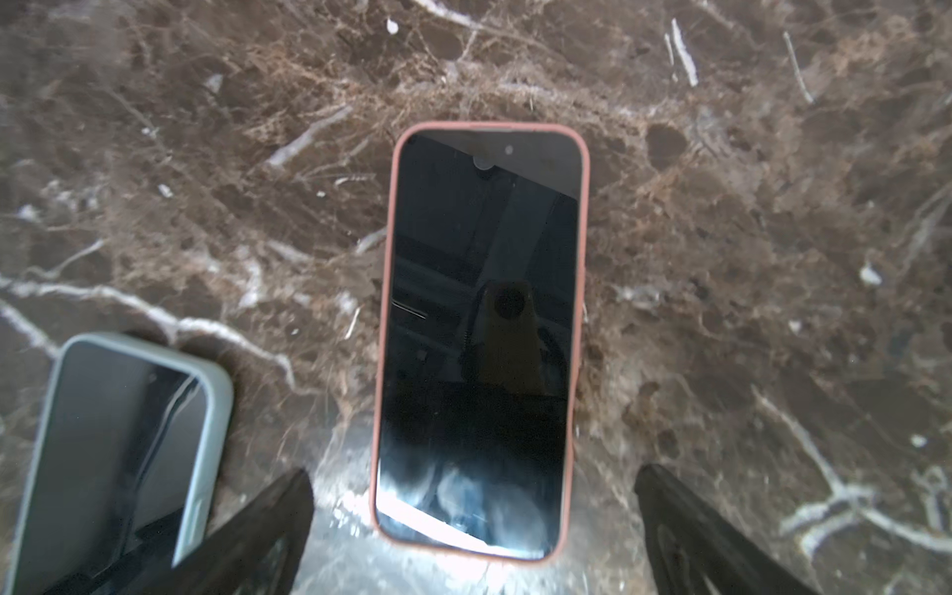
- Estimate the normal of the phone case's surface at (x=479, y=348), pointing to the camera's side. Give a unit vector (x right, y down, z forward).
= [-0.07, -0.03, -1.00]
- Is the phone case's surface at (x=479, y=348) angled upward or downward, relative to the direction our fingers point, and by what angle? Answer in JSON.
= {"direction": "up", "degrees": 28}
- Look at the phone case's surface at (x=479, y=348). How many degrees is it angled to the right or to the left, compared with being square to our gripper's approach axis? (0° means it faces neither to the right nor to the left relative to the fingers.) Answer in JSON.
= {"direction": "left", "degrees": 5}
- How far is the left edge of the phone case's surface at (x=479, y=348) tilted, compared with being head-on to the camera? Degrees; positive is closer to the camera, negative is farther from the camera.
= -4
